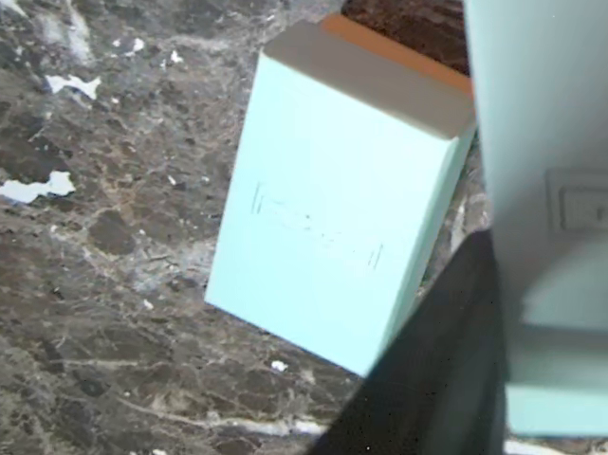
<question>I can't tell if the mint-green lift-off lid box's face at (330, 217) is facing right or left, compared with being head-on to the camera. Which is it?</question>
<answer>left</answer>
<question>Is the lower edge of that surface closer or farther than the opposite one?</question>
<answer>farther</answer>
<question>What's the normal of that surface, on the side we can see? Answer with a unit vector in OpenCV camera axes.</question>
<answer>[-0.51, 0.60, -0.62]</answer>
